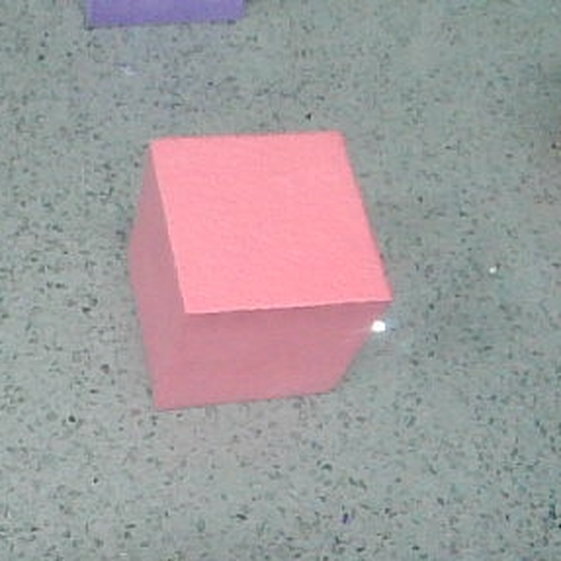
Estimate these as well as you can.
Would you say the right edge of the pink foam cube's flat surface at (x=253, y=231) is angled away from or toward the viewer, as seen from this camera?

Away.

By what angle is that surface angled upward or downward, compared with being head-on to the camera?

Up by 37 degrees.

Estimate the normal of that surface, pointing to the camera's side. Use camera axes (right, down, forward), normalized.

(0.24, -0.54, -0.81)

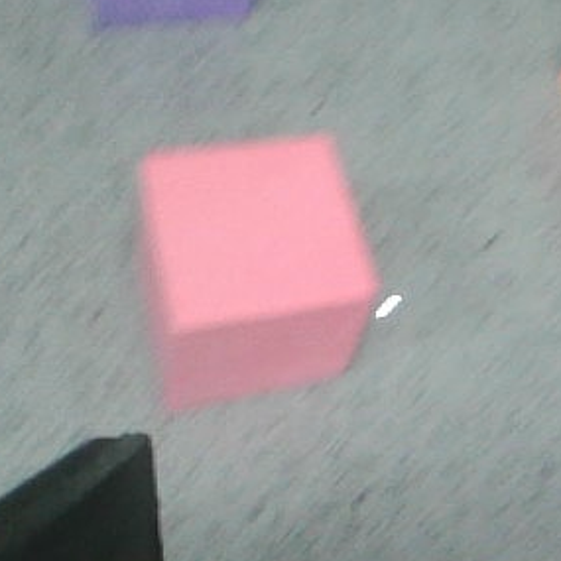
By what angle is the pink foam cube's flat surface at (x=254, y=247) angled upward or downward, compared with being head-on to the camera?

Up by 31 degrees.

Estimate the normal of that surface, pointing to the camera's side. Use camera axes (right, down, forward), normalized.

(0.10, -0.48, -0.87)

